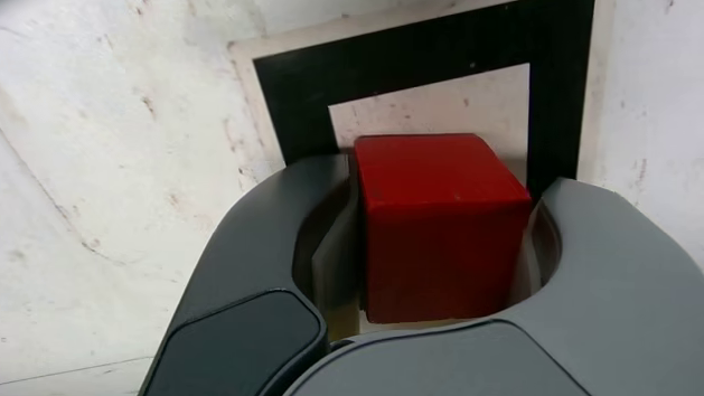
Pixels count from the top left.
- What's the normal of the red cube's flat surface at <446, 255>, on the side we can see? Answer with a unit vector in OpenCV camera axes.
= (0.06, 0.44, -0.89)
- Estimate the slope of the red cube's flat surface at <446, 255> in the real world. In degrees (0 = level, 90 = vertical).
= 5 degrees.
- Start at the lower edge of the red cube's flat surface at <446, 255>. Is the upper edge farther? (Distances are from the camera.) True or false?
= False.
